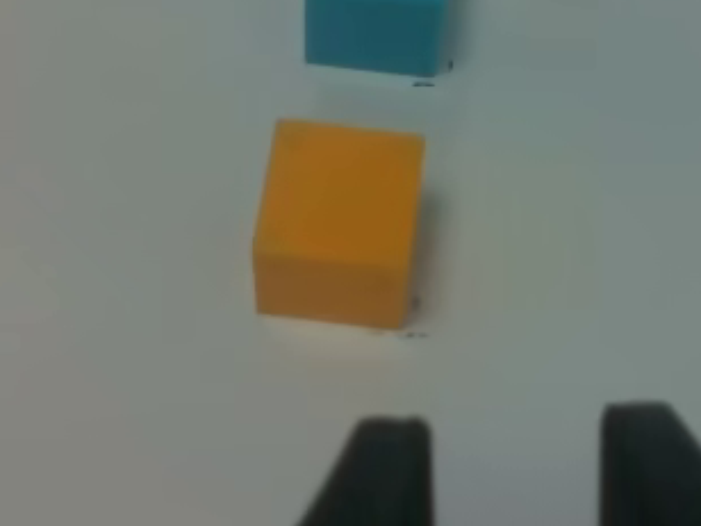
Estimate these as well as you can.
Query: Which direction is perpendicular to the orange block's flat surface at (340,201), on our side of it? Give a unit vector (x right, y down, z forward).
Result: (0.00, -0.45, -0.89)
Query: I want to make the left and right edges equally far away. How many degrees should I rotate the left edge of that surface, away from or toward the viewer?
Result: turn it 1 deg toward the viewer
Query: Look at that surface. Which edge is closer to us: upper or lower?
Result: the lower edge
